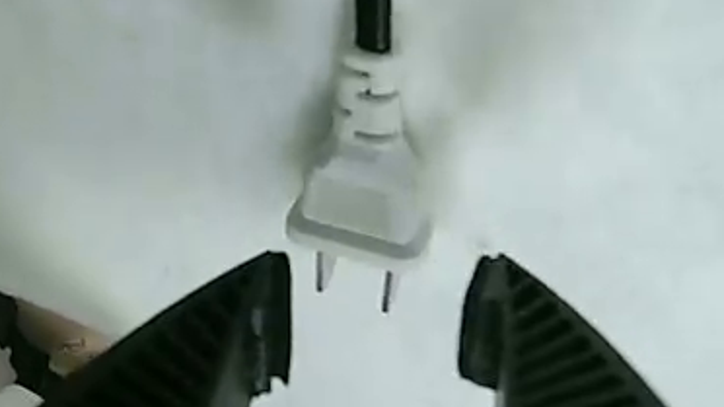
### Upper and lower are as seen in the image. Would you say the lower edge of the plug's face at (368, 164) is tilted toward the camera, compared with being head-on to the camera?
Nope.

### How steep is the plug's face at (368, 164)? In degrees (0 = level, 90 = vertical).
22 degrees.

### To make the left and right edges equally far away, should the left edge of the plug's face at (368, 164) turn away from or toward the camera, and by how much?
Turn it toward the camera by 7 degrees.

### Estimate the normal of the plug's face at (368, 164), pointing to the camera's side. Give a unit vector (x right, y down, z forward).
[-0.12, 0.42, -0.90]

